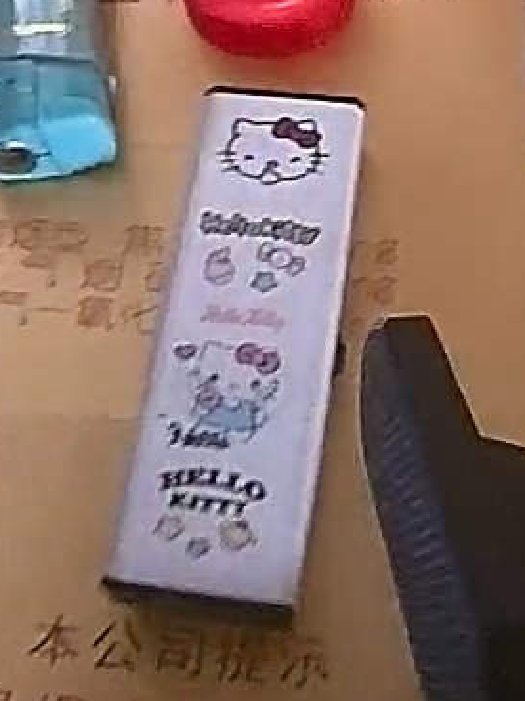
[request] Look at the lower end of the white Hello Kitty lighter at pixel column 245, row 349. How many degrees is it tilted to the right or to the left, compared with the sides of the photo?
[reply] to the left by 10 degrees
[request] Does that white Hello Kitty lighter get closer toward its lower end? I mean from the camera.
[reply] yes
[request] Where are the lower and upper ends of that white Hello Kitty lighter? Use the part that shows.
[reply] column 198, row 607 and column 288, row 89
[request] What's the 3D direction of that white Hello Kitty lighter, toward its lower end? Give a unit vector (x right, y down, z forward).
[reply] (-0.15, 0.91, -0.38)
